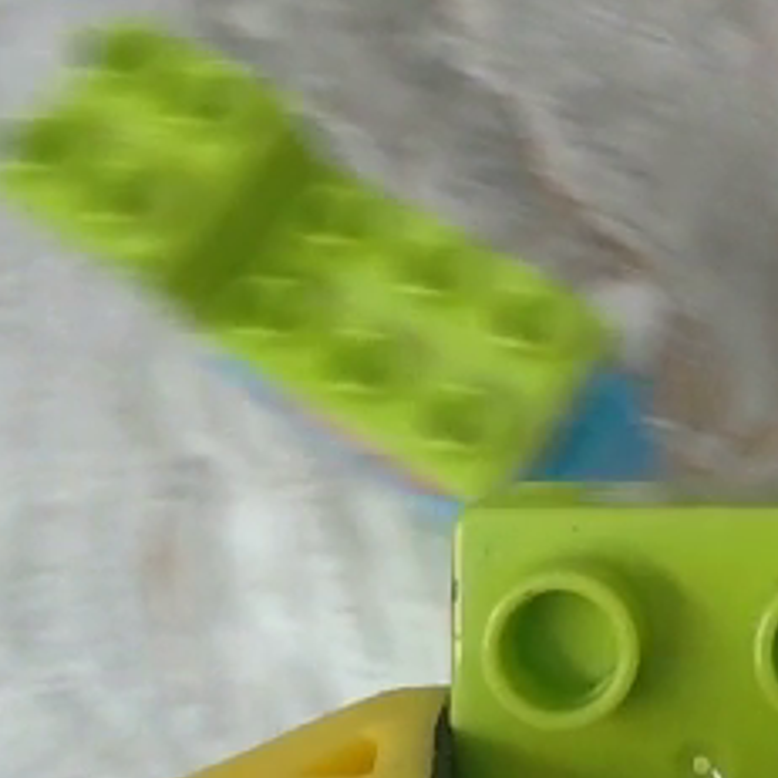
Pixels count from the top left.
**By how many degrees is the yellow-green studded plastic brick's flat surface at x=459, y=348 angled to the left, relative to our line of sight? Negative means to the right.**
11

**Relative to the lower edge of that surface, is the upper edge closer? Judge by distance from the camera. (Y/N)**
N

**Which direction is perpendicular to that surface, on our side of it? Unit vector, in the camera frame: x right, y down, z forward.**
(-0.22, -0.31, -0.92)

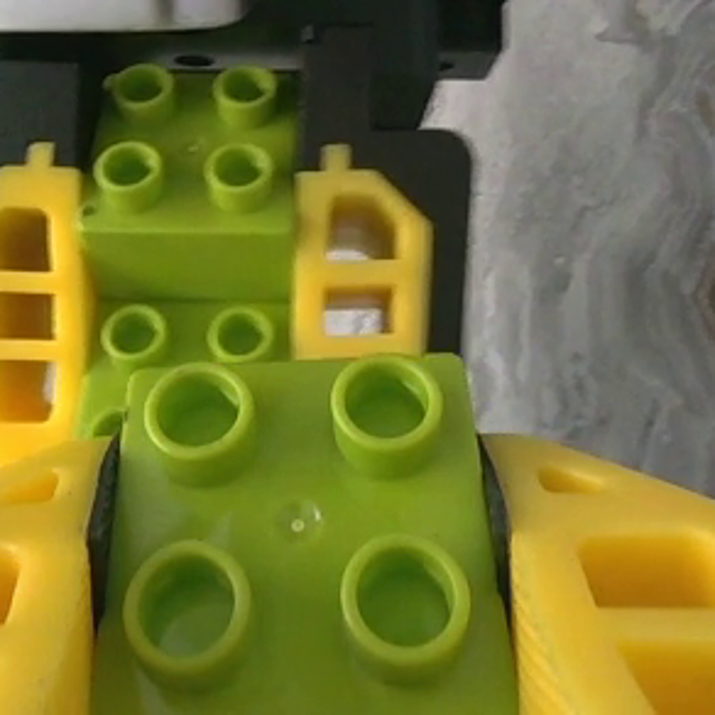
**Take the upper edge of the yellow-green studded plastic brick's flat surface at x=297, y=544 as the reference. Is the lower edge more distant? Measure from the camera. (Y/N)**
N

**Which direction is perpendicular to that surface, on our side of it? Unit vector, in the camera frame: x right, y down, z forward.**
(-0.02, -0.54, -0.84)

